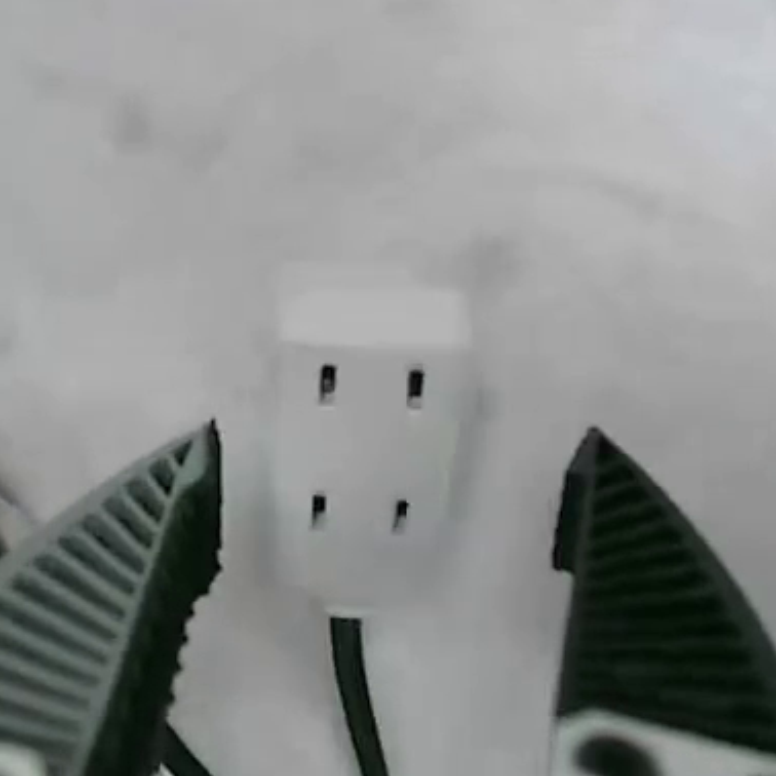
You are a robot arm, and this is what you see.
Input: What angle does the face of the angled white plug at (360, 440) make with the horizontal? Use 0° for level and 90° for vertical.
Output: 0 deg
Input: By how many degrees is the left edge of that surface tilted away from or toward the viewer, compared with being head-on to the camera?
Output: toward the viewer by 2 deg
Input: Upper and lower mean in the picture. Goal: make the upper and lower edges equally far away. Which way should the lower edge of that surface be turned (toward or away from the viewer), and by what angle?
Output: turn it toward the viewer by 31 deg
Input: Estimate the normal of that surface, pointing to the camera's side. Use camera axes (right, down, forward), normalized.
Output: (0.06, 0.47, -0.88)
